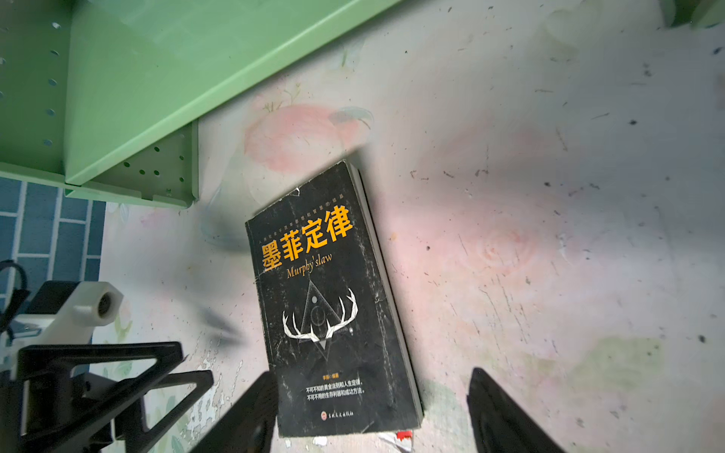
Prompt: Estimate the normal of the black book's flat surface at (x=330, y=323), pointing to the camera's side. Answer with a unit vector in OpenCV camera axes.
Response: [-0.48, -0.10, -0.87]

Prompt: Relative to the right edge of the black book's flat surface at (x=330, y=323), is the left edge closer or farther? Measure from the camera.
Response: farther

